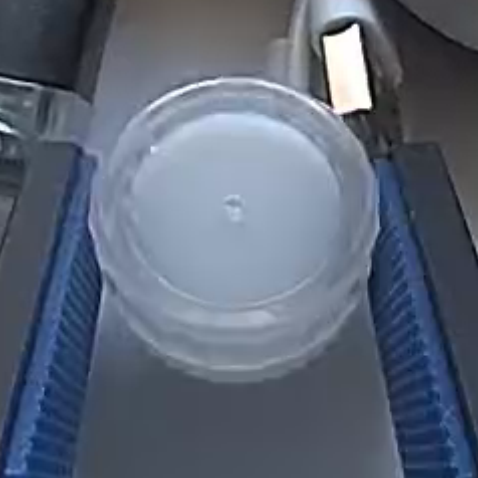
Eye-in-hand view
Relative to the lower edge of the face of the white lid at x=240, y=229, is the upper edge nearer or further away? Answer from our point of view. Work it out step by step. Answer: Normal (right, down, forward): x=-0.09, y=-0.26, z=-0.96
Result: Further away
